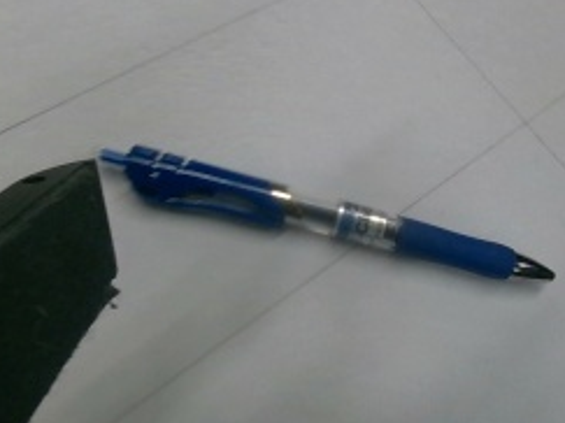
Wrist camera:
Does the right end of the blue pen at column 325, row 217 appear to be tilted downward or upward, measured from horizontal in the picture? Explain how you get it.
Ends: right column 553, row 273; left column 99, row 162
Result: down
